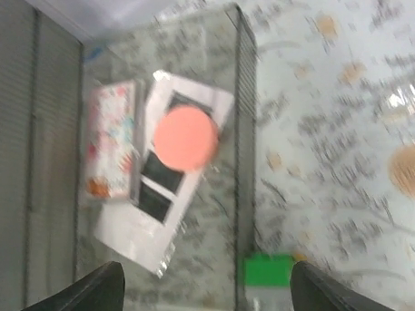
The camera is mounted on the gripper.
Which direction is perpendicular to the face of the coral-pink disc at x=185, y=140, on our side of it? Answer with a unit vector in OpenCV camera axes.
x=-0.34, y=-0.22, z=-0.92
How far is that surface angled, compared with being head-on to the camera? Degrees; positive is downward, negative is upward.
-16
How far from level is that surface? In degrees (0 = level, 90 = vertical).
3°
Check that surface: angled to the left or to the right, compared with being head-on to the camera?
Left
